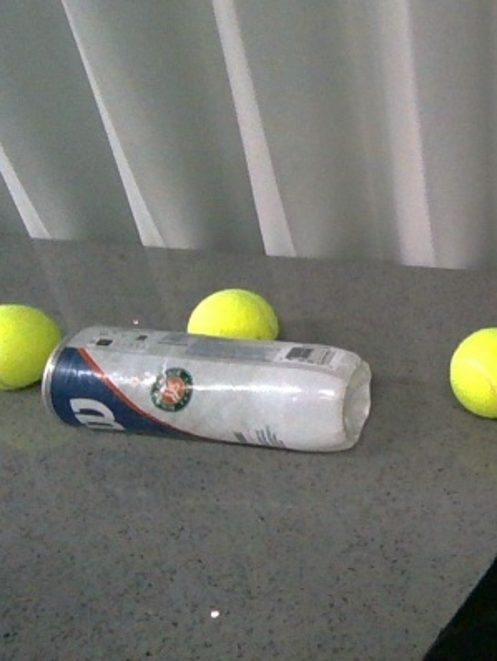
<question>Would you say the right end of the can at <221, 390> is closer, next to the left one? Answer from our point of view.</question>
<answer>Yes.</answer>
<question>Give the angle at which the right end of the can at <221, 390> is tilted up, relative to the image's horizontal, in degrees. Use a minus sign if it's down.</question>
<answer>-5</answer>
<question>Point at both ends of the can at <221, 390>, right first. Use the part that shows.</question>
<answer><370, 404> and <43, 374></answer>
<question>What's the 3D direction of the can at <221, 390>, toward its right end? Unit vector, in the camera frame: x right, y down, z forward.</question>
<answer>[0.87, 0.09, -0.49]</answer>
